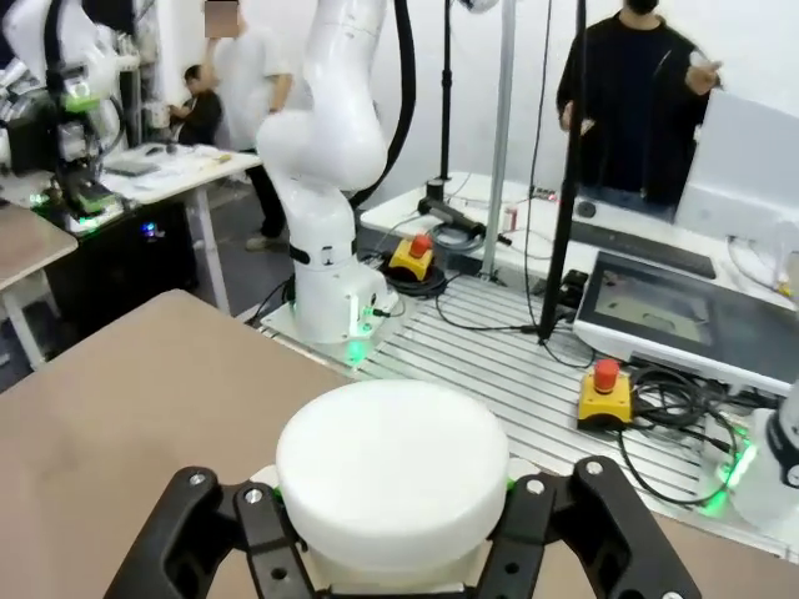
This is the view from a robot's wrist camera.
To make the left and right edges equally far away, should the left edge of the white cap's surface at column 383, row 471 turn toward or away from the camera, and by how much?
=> turn it 7 degrees toward the camera
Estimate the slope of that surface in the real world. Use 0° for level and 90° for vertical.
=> 7 degrees
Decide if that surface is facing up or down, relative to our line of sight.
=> up
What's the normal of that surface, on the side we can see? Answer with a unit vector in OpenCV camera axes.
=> x=-0.07, y=-0.88, z=-0.47
